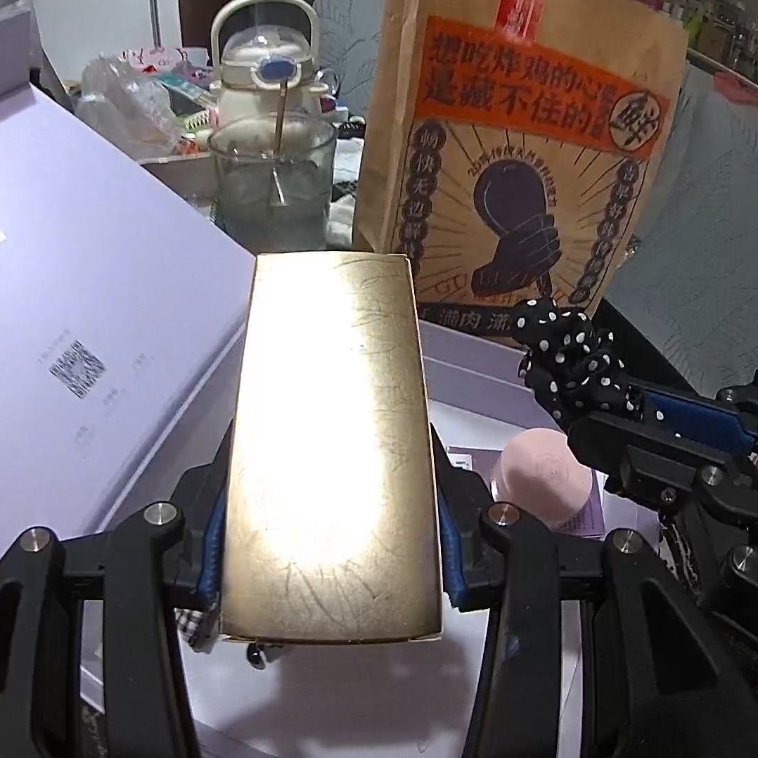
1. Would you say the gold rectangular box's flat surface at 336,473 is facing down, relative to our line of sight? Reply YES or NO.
NO
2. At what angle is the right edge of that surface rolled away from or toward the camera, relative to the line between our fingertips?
0°
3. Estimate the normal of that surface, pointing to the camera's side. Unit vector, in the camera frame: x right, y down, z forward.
[0.12, -0.44, -0.89]
